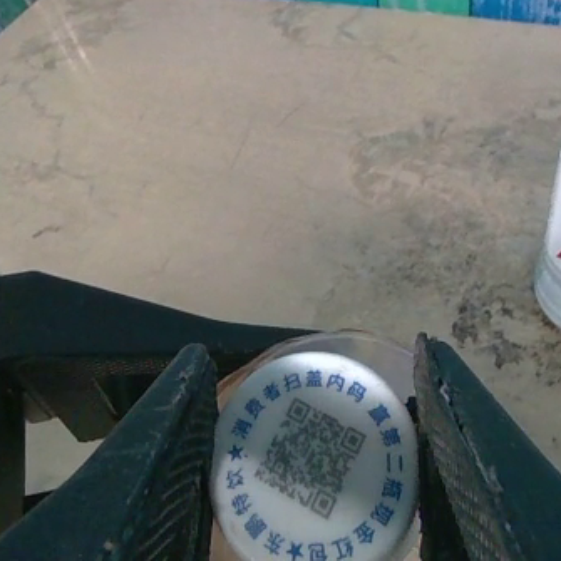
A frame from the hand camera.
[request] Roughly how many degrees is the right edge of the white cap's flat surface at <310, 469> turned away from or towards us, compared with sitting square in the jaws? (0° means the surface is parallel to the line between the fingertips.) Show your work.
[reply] Normal (right, down, forward): x=-0.10, y=-0.37, z=-0.92
Line between the fingertips: x=1.00, y=0.00, z=-0.06
Result: towards us by 2°
